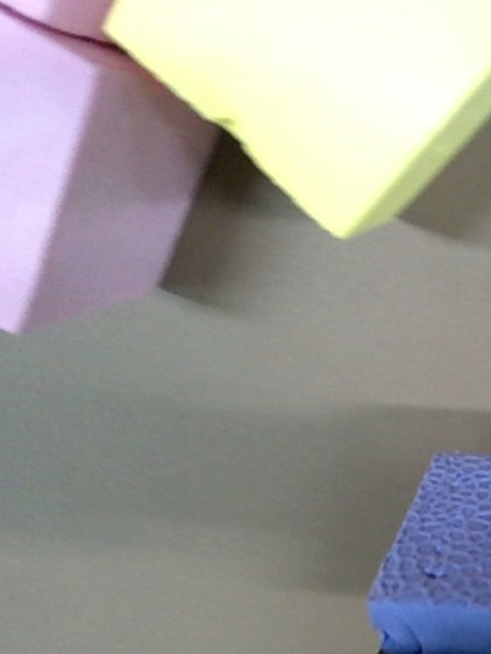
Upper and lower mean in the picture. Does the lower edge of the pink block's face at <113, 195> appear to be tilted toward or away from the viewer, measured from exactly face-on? away
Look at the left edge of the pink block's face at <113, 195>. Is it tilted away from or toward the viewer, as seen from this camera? toward
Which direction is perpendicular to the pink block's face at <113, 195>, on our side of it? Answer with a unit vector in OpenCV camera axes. [0.85, 0.47, -0.25]
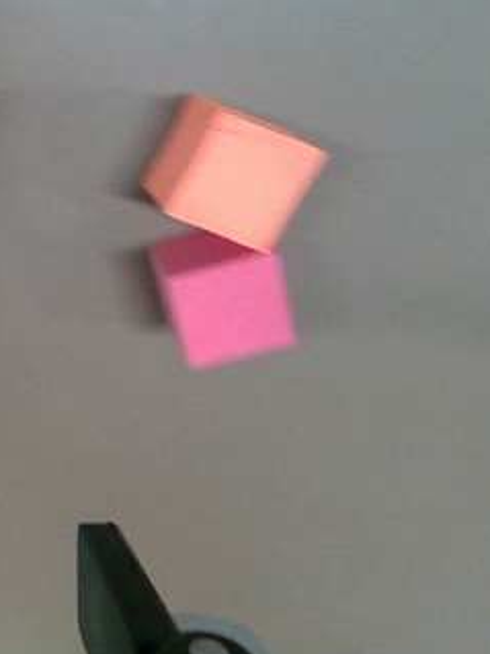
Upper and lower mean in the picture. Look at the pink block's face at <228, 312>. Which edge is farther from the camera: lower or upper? lower
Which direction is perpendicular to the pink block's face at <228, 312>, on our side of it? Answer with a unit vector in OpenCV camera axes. [0.22, 0.43, -0.88]
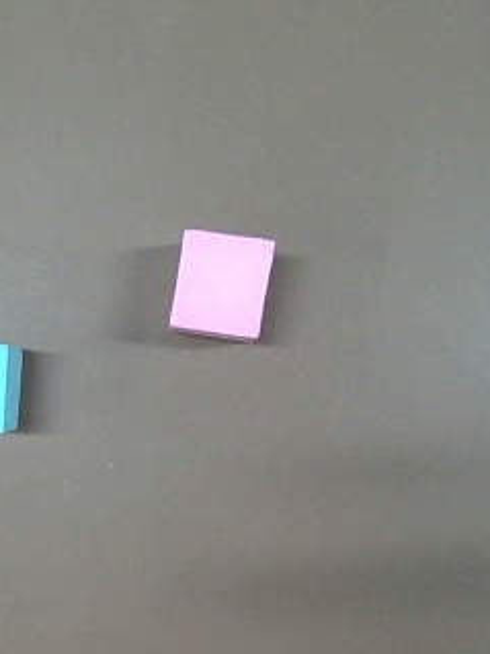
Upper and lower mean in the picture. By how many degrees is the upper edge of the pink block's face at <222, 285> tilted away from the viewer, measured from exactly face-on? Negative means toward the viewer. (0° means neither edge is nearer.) 6
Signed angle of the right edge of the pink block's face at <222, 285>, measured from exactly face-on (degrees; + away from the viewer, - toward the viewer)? 4
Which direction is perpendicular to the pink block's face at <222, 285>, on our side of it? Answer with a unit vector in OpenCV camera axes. [0.11, -0.06, -0.99]
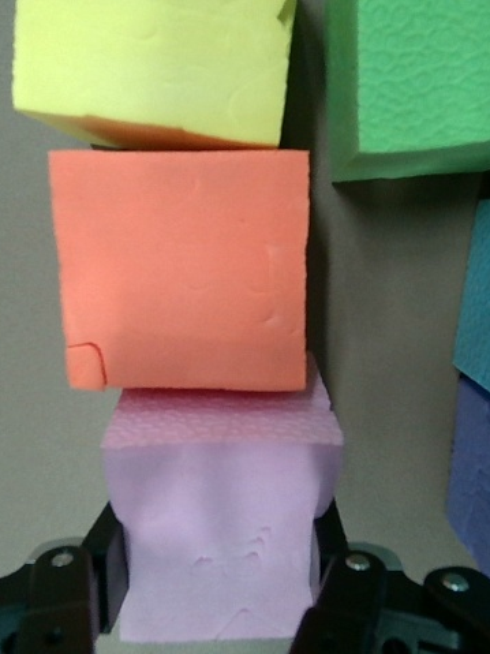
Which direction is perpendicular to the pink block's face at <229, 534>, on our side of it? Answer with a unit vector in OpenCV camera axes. [0.03, 0.27, -0.96]
